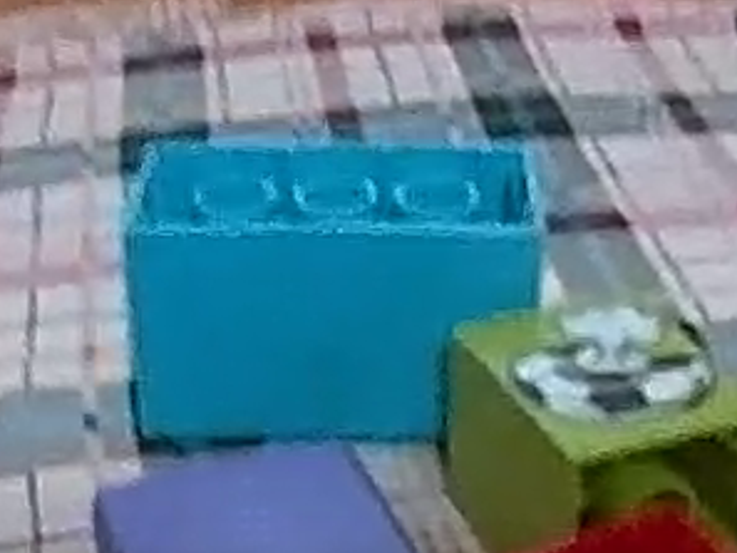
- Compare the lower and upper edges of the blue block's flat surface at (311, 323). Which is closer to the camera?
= upper
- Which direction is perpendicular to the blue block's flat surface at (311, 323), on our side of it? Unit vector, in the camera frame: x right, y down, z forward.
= x=0.02, y=0.47, z=-0.88
